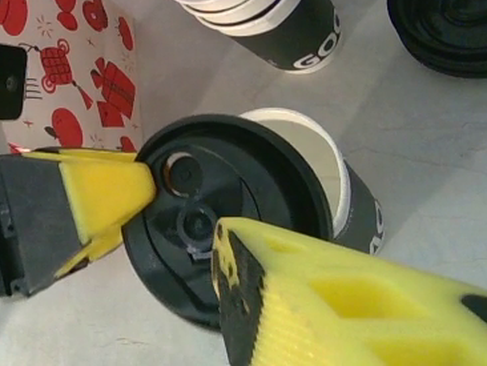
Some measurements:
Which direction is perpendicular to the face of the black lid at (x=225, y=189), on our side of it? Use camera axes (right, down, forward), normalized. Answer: x=-0.32, y=0.05, z=-0.95
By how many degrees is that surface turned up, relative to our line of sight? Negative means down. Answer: -4
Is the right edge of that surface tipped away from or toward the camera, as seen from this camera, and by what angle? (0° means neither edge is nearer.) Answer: toward the camera by 20 deg
